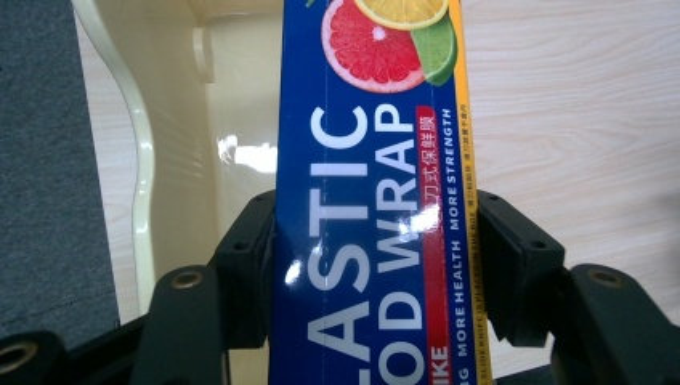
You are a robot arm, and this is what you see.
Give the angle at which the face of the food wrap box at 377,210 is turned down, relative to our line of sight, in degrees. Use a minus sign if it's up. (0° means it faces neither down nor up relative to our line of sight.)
-9

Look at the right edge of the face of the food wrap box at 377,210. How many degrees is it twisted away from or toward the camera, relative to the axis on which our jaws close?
away from the camera by 1 degree

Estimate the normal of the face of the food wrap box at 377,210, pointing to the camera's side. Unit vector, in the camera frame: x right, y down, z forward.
x=0.02, y=-0.20, z=-0.98

